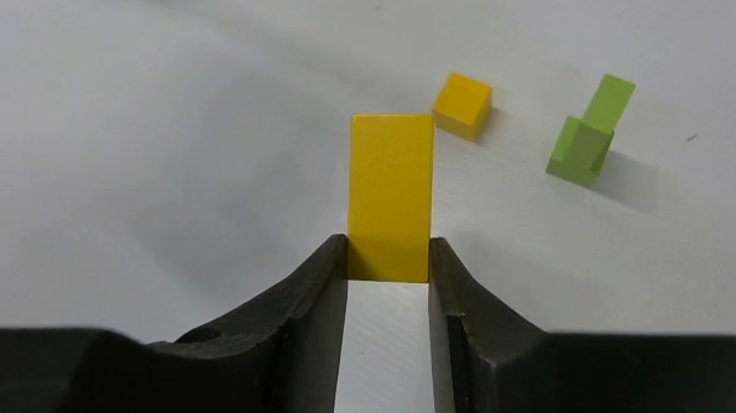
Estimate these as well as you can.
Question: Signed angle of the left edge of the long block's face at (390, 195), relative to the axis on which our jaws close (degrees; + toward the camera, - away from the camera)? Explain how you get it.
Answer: Normal (right, down, forward): (-0.18, -0.03, -0.98)
Line between the fingertips: (1.00, 0.01, -0.09)
Result: -6

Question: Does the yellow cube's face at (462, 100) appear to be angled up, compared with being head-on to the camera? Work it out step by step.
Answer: Normal (right, down, forward): (-0.26, -0.25, -0.93)
Result: Yes

